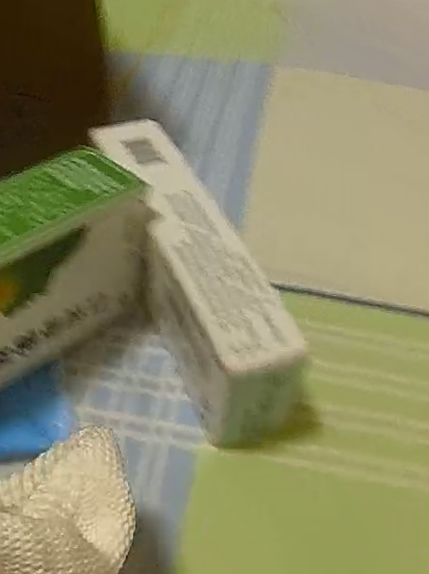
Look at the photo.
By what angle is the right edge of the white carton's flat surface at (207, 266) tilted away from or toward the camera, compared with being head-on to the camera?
3° away from the camera
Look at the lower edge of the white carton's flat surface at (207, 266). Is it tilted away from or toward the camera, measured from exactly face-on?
toward the camera
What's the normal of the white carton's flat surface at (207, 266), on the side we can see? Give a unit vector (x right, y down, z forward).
[0.04, -0.69, -0.73]
